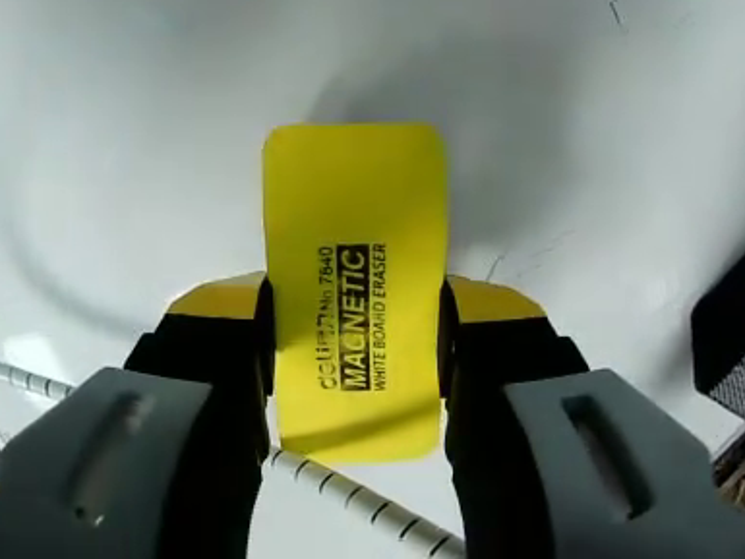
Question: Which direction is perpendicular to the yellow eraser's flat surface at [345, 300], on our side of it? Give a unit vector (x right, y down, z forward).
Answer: (0.05, 0.23, -0.97)

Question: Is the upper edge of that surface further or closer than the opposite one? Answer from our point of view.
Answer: closer

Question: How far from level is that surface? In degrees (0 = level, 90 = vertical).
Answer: 4°

